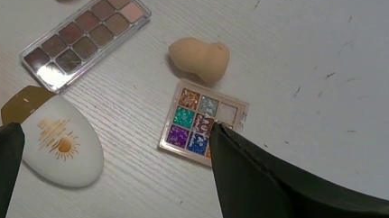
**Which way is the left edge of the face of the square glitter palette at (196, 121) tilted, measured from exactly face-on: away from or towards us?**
towards us

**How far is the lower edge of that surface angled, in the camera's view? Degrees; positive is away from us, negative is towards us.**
-15

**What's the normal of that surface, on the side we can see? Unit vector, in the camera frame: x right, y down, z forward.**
x=0.27, y=-0.28, z=-0.92

